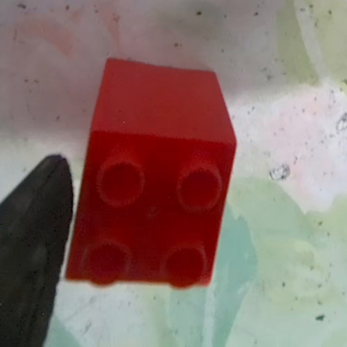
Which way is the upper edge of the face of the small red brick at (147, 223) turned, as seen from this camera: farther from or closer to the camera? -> closer to the camera
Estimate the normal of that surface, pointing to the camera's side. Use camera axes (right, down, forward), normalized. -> (0.06, 0.48, -0.87)
